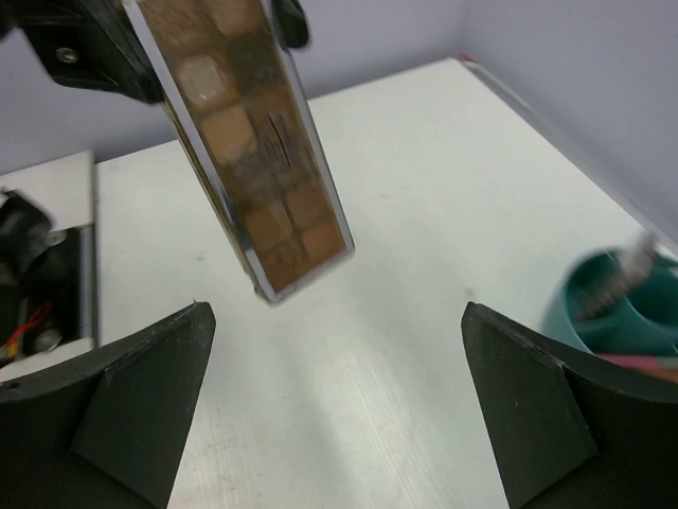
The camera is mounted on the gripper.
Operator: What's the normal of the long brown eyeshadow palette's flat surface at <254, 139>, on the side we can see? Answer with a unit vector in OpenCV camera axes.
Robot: x=0.55, y=0.25, z=-0.80
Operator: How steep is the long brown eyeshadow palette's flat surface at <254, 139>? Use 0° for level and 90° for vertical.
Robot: 64 degrees
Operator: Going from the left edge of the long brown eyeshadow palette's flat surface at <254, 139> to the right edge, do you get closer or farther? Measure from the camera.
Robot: farther
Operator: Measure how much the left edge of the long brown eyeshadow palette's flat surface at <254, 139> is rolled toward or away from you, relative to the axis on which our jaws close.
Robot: 34 degrees toward
